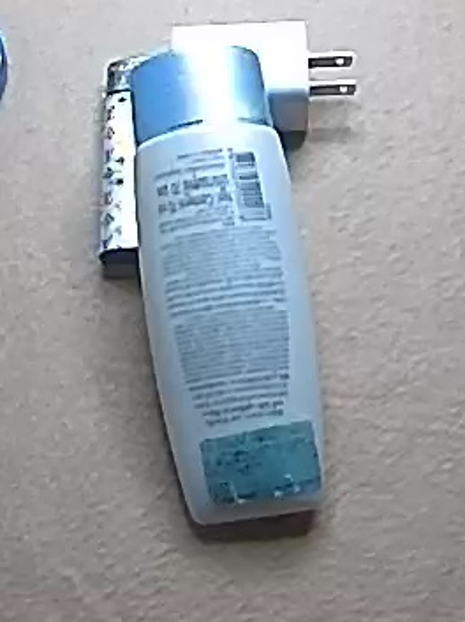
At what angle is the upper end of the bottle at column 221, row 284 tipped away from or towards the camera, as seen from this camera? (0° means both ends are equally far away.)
Away from the camera by 17°.
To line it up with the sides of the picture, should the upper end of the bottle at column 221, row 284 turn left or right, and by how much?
Turn it right by 9°.
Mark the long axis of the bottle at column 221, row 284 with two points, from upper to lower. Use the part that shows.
column 184, row 48 and column 259, row 518
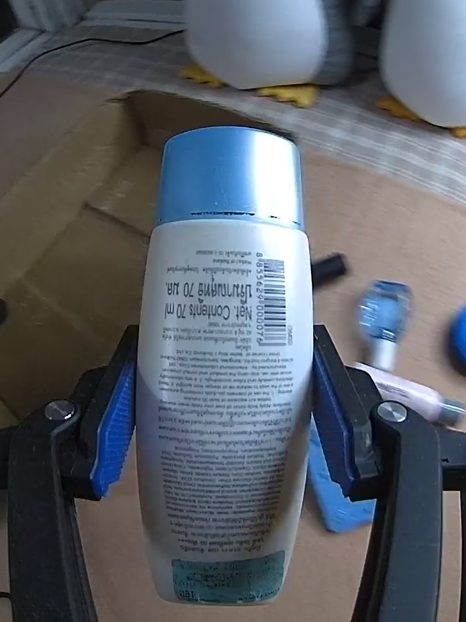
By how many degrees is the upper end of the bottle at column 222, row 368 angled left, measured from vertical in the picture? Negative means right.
-2
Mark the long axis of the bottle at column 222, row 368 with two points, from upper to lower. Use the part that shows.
column 229, row 126 and column 214, row 604
